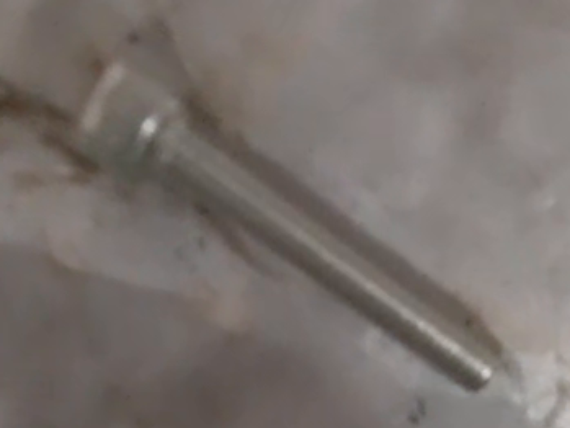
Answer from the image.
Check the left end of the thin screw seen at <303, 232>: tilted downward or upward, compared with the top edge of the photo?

upward

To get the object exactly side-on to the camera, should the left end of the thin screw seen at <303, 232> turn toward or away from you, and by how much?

turn it 8° away from me

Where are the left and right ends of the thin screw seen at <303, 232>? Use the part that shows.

<95, 85> and <499, 371>

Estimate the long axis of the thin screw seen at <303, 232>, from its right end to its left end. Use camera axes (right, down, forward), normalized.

(-0.83, -0.55, -0.11)

